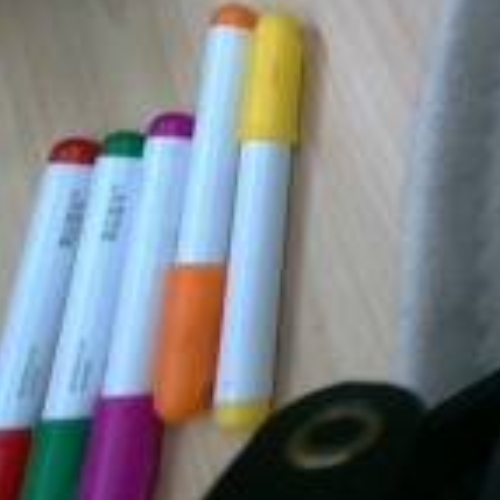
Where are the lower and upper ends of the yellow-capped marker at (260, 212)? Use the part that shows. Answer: (239, 429) and (280, 12)
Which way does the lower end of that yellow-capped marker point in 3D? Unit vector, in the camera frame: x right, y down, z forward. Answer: (-0.04, 1.00, -0.06)
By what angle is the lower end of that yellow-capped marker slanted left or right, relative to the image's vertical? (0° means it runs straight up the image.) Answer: 5° left.
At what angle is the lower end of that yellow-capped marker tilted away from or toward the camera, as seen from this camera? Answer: 6° toward the camera.
